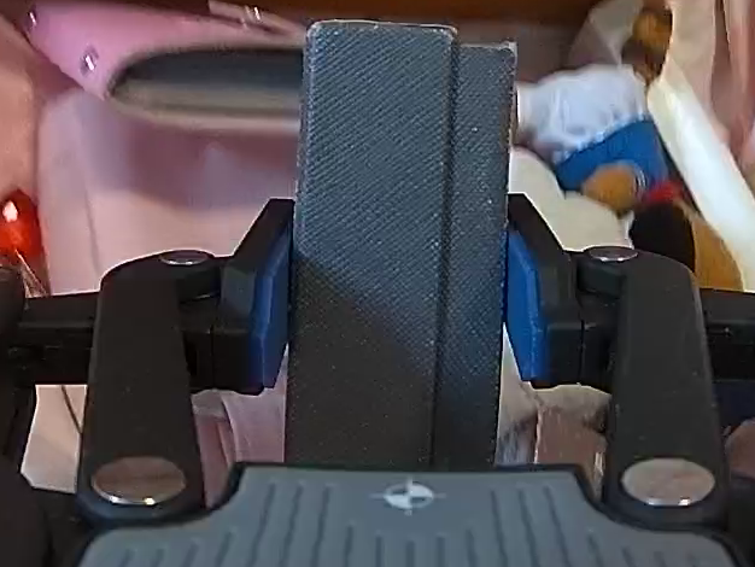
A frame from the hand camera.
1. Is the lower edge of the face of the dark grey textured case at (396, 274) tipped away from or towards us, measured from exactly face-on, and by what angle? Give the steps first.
Normal (right, down, forward): x=0.02, y=0.09, z=-1.00
Result: 4° away
